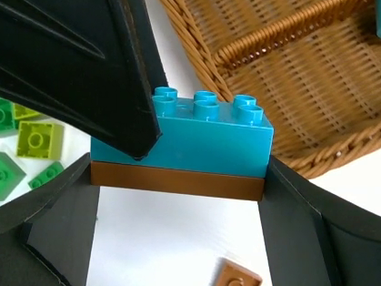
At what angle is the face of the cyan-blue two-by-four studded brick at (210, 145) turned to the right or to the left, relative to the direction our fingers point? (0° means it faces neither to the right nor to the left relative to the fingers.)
1 degree to the left
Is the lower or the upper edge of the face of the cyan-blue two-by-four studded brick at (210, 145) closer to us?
the upper edge
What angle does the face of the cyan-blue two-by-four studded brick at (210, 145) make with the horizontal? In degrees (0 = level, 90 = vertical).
26 degrees
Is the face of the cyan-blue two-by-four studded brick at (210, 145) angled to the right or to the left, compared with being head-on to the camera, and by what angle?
4 degrees to the right
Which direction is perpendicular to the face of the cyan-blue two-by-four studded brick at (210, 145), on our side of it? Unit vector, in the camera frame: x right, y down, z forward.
[0.01, 0.39, -0.92]
